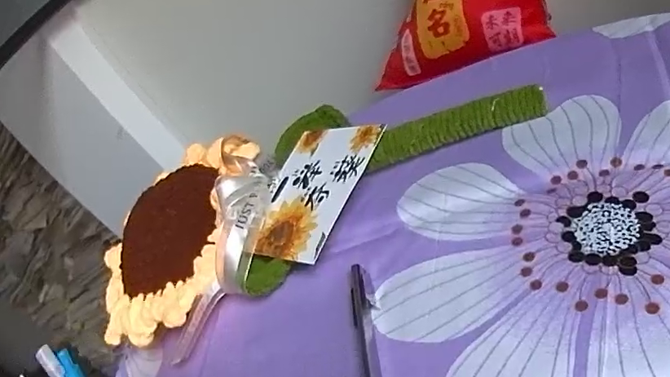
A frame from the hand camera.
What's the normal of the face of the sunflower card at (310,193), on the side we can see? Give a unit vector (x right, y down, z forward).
x=-0.56, y=-0.59, z=-0.58
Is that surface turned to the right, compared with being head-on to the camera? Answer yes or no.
No
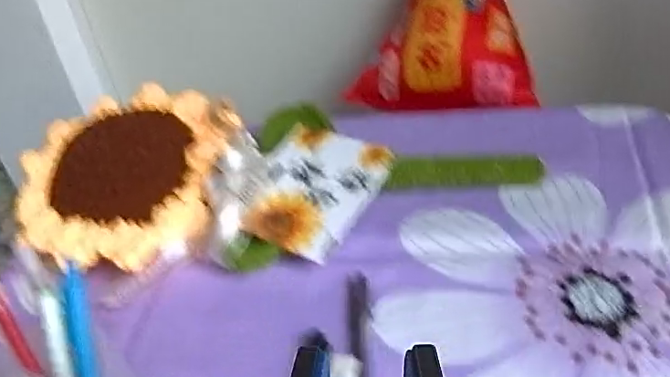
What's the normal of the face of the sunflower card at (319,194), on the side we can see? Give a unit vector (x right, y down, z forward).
x=-0.16, y=-0.70, z=-0.70
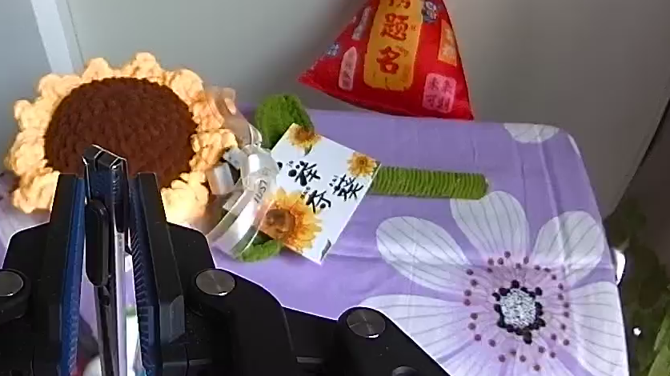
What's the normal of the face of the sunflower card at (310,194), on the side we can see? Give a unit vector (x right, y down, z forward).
x=0.16, y=-0.58, z=-0.80
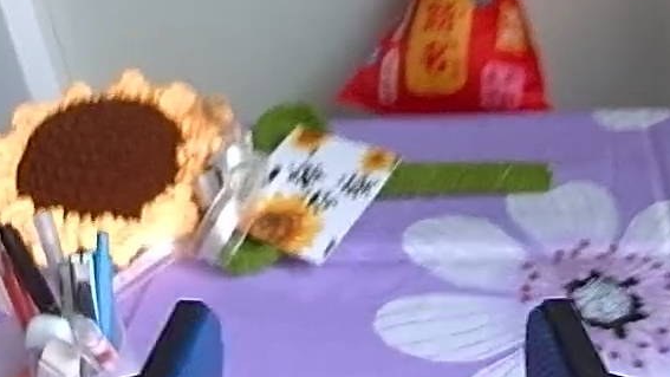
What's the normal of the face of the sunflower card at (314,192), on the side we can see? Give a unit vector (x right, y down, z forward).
x=-0.10, y=-0.73, z=-0.68
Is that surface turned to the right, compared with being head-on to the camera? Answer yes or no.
No
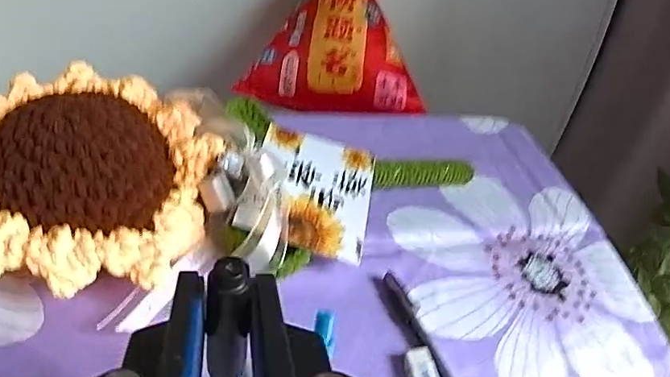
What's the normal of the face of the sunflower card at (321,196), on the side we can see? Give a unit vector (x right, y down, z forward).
x=0.28, y=-0.65, z=-0.71
